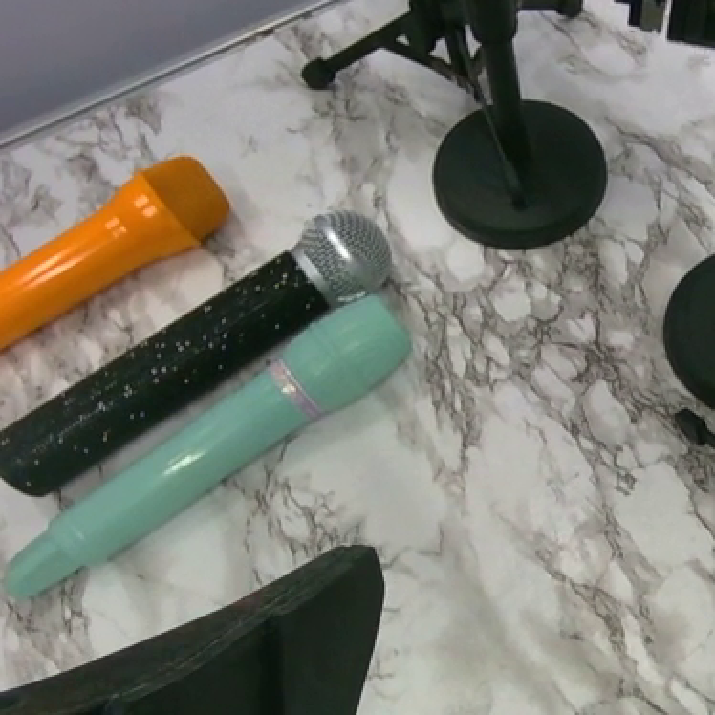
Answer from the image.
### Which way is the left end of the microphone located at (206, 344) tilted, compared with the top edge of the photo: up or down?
Down

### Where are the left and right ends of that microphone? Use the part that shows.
(1, 477) and (381, 232)

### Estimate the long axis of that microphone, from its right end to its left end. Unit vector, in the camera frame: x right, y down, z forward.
x=-0.82, y=0.57, z=0.05

